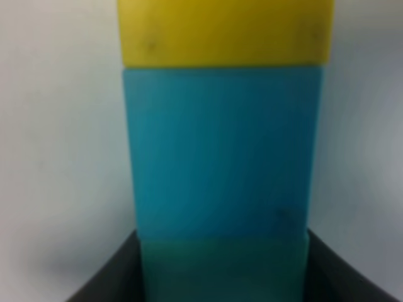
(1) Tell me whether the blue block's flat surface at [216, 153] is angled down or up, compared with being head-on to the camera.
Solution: down
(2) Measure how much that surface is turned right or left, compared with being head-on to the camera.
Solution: right by 2°
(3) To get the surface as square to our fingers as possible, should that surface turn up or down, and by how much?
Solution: turn it down by 2°
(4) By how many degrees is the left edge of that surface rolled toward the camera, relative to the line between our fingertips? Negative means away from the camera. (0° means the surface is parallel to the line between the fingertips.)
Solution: -1
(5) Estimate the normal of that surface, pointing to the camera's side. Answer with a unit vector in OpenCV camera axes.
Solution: x=0.00, y=0.34, z=-0.94
